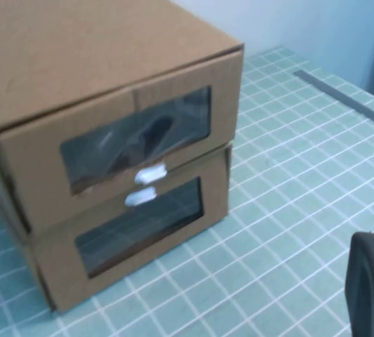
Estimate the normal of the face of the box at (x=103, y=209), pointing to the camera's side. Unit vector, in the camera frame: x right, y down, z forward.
(0.59, 0.52, -0.62)
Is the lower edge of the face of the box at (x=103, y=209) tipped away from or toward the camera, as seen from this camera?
Away from the camera
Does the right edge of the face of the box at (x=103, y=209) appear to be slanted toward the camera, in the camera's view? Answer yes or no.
No
